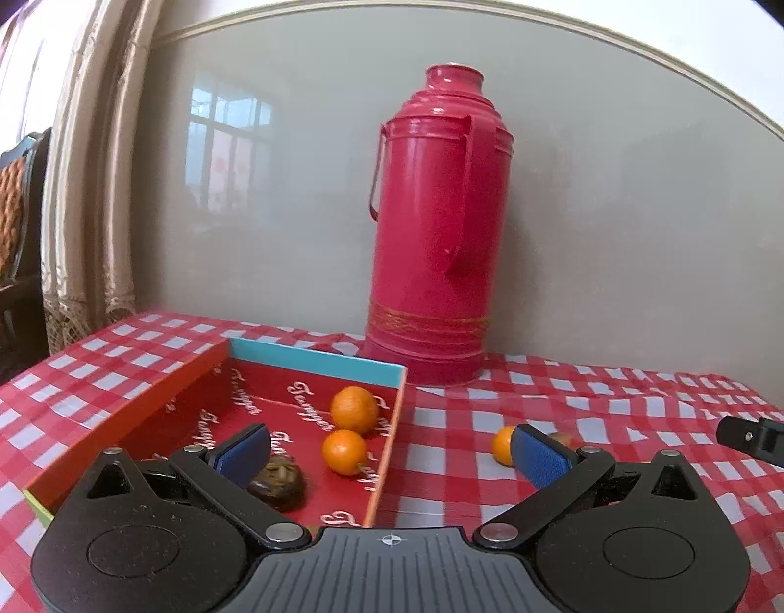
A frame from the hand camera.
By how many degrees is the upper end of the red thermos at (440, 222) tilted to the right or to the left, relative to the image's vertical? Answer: 4 degrees to the right
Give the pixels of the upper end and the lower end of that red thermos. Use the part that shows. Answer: (449, 62) and (425, 384)
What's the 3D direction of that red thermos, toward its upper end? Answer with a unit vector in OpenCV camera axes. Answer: (0.06, -0.96, -0.26)
